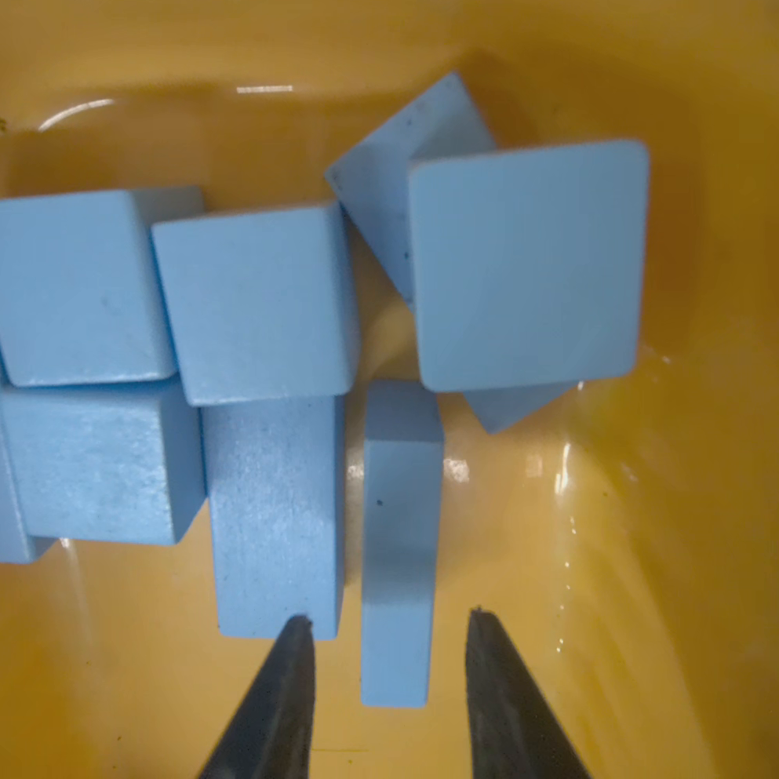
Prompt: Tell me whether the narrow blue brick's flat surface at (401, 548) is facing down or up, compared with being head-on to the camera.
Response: Down.

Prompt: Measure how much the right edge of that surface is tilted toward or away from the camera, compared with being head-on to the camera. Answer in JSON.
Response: {"direction": "away", "degrees": 10}

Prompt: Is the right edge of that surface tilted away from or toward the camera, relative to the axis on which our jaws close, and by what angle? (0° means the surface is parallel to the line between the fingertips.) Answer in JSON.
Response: {"direction": "away", "degrees": 7}

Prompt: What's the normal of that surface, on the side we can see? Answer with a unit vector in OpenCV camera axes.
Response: x=0.12, y=0.44, z=-0.89

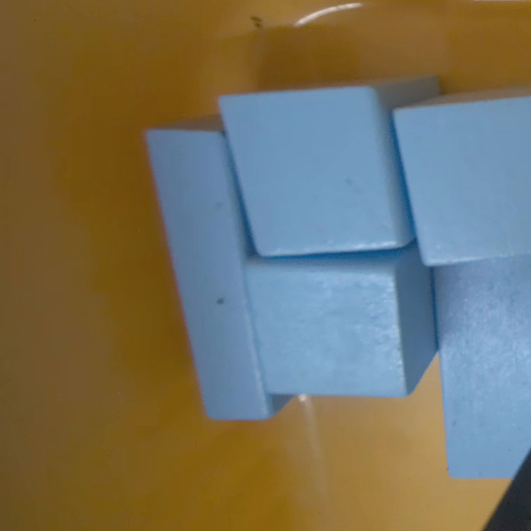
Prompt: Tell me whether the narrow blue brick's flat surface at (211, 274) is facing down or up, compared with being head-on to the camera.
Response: Down.

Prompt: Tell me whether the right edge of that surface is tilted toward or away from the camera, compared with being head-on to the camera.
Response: Toward.

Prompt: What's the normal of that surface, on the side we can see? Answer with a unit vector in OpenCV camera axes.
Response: x=-0.60, y=0.39, z=-0.70

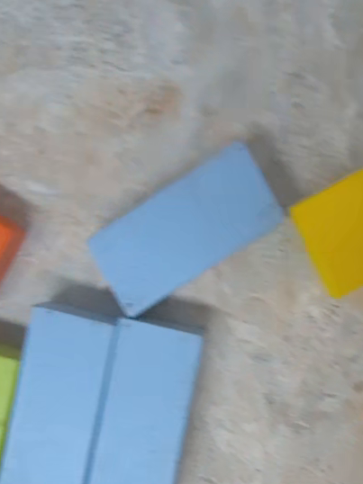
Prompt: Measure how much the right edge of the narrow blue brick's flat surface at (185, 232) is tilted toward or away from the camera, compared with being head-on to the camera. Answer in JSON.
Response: {"direction": "toward", "degrees": 8}

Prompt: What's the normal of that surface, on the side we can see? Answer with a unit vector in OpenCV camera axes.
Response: x=-0.15, y=0.01, z=-0.99

